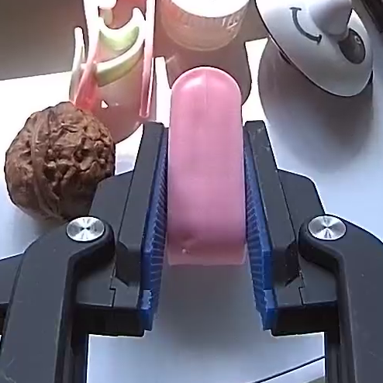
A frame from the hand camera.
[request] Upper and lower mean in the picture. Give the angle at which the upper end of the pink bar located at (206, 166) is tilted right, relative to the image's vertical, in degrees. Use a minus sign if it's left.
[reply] 2
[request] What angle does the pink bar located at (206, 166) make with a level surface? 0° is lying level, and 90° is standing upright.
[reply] 7 degrees
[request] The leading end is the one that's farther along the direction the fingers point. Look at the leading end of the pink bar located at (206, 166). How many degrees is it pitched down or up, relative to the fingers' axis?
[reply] up by 44 degrees
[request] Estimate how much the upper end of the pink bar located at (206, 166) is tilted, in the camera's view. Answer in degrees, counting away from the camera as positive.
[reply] 13
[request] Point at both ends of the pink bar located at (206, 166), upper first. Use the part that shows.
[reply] (210, 67) and (203, 264)
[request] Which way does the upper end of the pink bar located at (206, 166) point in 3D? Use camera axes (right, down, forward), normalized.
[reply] [0.04, -0.98, 0.17]
